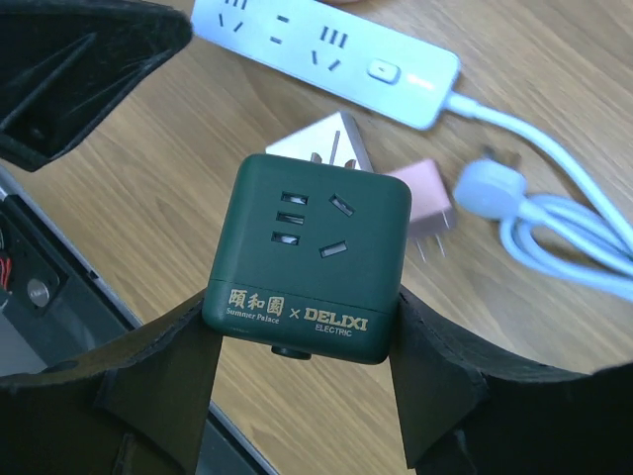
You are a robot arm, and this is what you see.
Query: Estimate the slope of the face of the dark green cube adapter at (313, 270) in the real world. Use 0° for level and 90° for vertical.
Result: 30 deg
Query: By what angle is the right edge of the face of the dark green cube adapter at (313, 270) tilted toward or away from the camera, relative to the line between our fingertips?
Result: 1 deg away
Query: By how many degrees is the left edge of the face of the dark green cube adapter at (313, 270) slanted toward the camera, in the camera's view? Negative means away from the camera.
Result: 0
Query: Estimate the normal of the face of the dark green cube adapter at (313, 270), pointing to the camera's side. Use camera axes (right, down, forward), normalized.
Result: [0.00, -0.17, -0.99]
